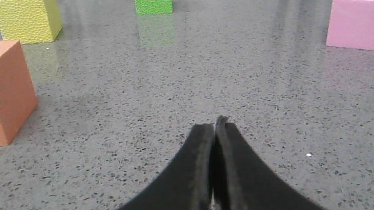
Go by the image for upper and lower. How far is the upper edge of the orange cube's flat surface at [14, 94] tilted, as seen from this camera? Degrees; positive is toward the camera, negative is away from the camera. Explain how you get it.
Normal (right, down, forward): [1.00, -0.06, 0.01]
Result: -5
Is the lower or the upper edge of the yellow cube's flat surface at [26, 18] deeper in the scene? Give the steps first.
Normal (right, down, forward): [0.17, 0.52, -0.84]
Result: The lower edge.
